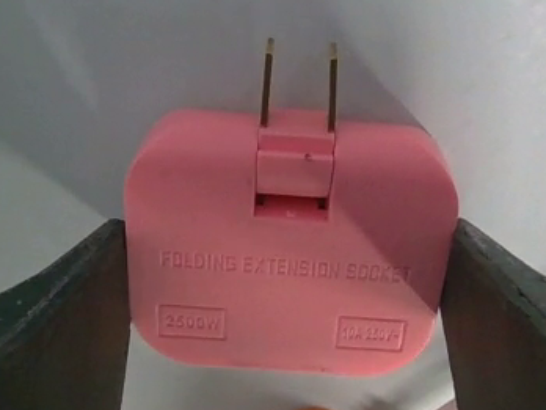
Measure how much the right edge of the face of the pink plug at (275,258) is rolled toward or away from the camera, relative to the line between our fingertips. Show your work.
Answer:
Normal (right, down, forward): [-0.02, 0.45, -0.89]
Line between the fingertips: [1.00, 0.00, -0.03]
Result: 0°
